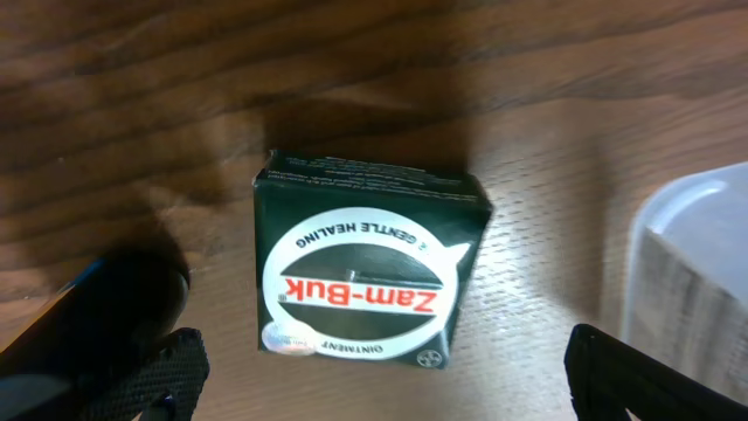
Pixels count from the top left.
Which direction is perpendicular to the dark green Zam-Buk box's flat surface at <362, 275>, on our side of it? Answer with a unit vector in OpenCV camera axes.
(-0.01, 0.45, -0.89)
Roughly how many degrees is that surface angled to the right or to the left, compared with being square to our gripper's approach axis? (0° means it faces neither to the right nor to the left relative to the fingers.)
0°.
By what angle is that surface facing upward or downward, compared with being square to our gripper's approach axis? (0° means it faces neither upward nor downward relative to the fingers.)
Down by 1°.
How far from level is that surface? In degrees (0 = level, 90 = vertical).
1°.
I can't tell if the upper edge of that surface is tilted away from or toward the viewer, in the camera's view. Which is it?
Toward.
